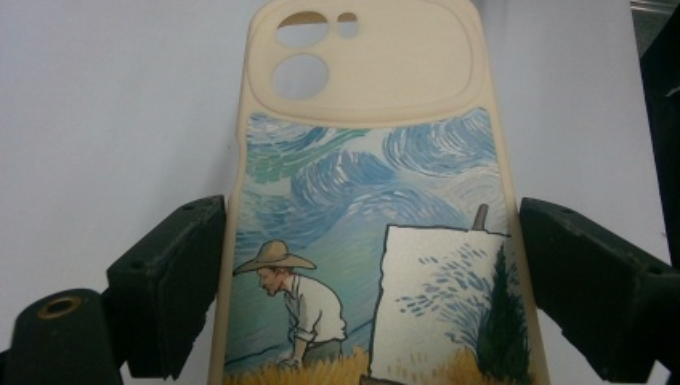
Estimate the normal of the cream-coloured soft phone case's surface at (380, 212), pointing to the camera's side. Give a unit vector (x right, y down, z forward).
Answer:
(-0.02, -0.38, -0.92)
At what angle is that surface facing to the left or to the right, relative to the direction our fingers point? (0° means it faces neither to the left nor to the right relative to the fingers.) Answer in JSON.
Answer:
{"direction": "left", "degrees": 2}
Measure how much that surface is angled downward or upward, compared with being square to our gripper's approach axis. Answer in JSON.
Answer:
{"direction": "up", "degrees": 40}
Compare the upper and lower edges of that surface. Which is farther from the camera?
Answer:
Upper
